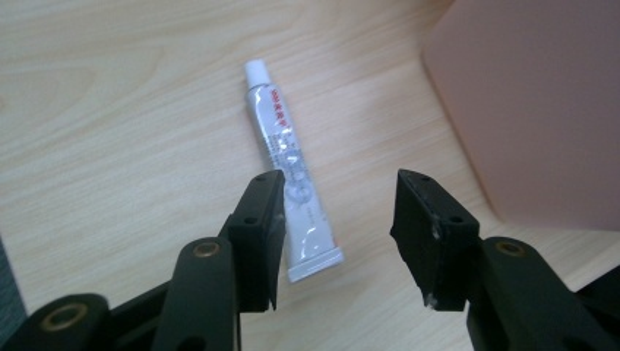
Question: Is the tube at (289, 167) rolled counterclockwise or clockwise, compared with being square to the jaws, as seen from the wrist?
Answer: Counterclockwise

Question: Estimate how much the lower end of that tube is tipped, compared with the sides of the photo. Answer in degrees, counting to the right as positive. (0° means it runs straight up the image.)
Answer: 18

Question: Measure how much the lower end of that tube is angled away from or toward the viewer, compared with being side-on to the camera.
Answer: 4 degrees toward the viewer

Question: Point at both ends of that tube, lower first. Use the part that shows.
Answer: (324, 272) and (254, 59)

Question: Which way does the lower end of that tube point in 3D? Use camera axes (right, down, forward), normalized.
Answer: (0.31, 0.95, -0.01)

